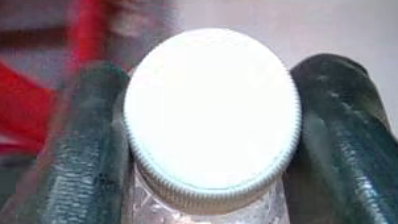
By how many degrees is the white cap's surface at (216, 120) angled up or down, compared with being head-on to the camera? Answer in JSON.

{"direction": "up", "degrees": 25}

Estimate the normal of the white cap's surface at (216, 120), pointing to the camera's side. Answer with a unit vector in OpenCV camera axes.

x=-0.01, y=-0.43, z=-0.90

